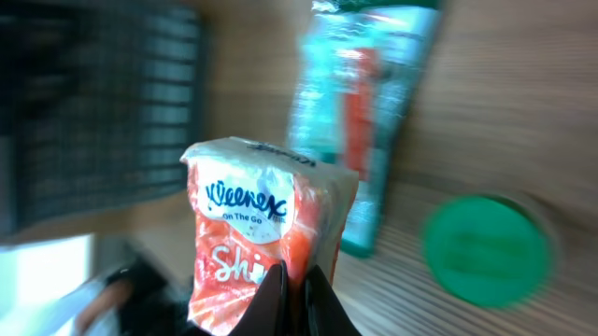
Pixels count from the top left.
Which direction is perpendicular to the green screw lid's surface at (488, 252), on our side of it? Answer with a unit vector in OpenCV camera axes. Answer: x=-0.69, y=0.00, z=-0.73
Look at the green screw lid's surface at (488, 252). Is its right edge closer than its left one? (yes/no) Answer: yes
